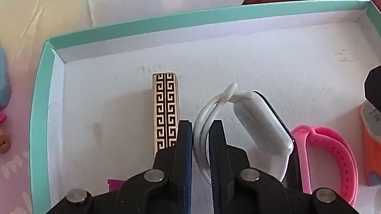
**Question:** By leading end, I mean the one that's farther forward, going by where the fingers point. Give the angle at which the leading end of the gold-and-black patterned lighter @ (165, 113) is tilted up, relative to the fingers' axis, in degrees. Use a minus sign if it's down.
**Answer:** 43

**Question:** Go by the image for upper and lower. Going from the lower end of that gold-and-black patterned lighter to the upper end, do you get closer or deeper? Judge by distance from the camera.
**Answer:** Deeper

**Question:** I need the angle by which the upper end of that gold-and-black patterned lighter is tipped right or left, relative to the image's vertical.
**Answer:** Right by 2 degrees

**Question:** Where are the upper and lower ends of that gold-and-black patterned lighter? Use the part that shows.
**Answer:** (167, 72) and (164, 154)

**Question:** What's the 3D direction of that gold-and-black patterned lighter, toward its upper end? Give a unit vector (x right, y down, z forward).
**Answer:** x=-0.01, y=-0.93, z=0.38

